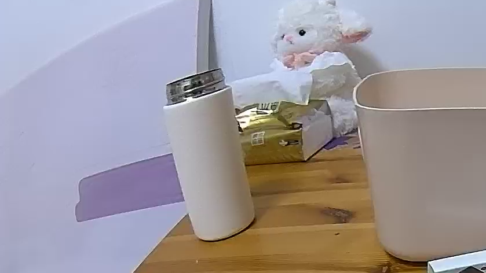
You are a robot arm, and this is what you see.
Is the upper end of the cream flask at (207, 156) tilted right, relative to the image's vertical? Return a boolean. False
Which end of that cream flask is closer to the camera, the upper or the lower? Upper.
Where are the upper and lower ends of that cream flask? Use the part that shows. (195, 73) and (226, 238)
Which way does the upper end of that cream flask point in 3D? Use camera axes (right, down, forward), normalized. (-0.19, -0.96, -0.23)
